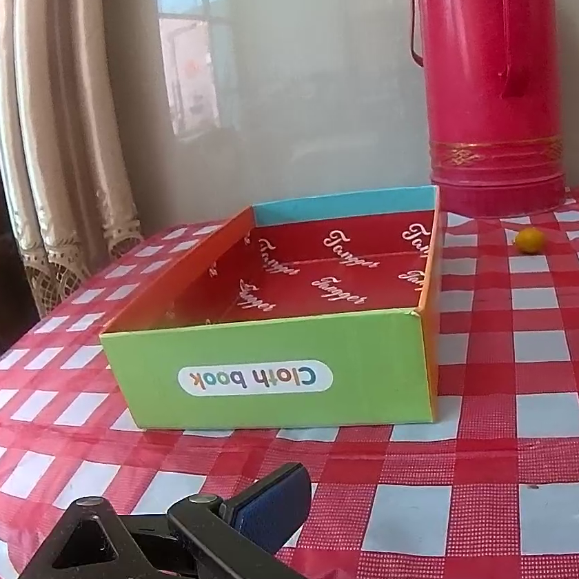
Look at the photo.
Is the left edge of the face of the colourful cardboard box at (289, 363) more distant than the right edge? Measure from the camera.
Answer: Yes.
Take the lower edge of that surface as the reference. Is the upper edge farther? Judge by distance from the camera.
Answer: No.
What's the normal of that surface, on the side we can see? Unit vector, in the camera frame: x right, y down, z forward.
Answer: x=-0.27, y=0.43, z=-0.86
